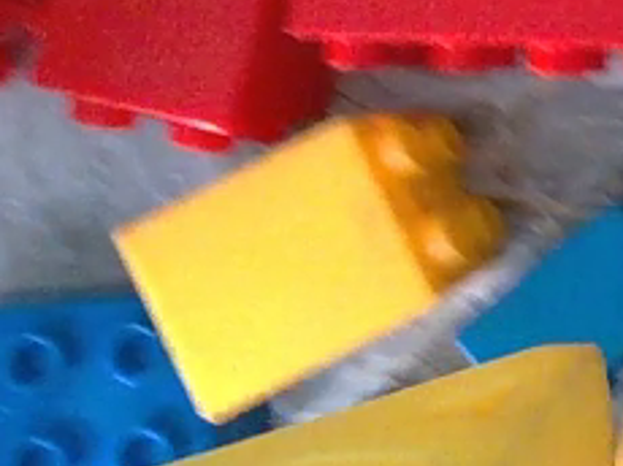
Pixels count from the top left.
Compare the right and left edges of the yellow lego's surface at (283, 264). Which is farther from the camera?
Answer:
left
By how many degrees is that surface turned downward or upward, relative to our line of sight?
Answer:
down by 11 degrees
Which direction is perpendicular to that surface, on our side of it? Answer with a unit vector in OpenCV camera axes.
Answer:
(-0.42, 0.15, -0.90)
